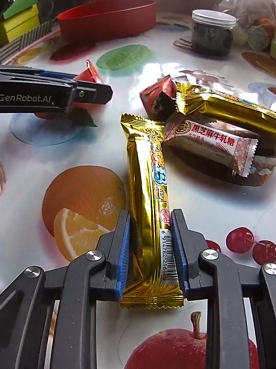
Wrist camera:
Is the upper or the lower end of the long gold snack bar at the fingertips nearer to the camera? Lower.
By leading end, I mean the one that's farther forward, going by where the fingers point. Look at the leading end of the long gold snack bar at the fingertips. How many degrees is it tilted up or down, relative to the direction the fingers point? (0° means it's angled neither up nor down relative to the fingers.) Up by 49°.
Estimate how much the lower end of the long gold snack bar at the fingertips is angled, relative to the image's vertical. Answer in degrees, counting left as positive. -3
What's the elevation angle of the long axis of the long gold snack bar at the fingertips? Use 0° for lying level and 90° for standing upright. 9°.
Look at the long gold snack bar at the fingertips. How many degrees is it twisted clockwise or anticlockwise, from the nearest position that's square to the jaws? Anticlockwise by 3°.
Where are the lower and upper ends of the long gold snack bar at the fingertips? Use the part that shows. (154, 308) and (145, 112)
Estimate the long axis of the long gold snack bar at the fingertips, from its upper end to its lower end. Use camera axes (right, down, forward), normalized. x=0.02, y=0.94, z=-0.34
